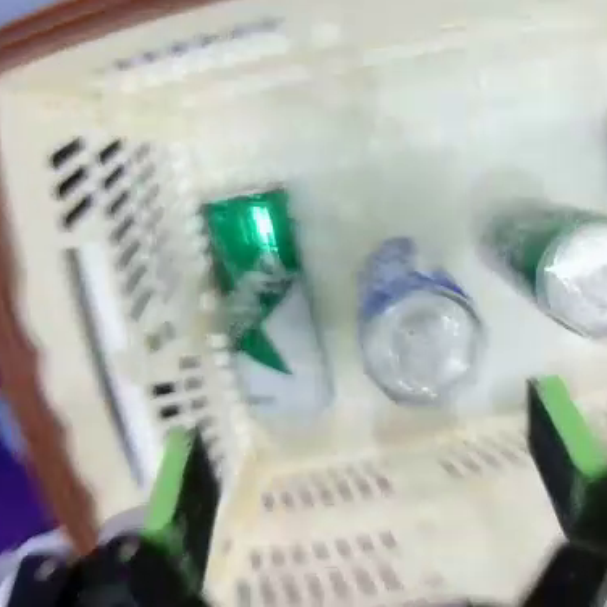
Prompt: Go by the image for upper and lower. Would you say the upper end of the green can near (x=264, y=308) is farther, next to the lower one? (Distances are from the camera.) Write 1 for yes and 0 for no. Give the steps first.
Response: Ends: upper (x=240, y=194); lower (x=291, y=421)
Axis, lower to upper (right, down, forward): [-0.18, -0.93, -0.33]
Result: 0

